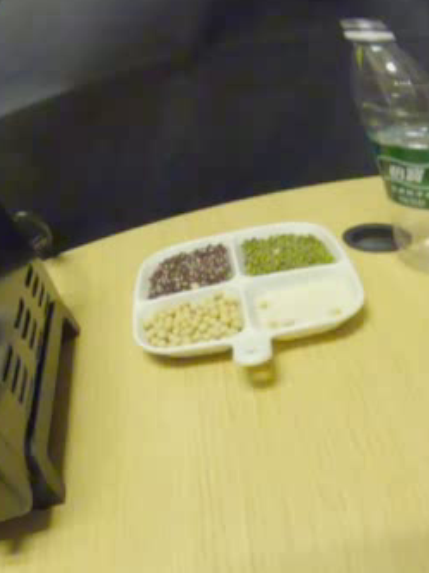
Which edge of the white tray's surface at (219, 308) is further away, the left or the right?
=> Left.
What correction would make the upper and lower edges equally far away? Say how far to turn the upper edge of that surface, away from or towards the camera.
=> Turn it towards the camera by 51°.
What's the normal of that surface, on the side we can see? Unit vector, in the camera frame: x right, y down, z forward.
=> (-0.27, -0.78, -0.56)
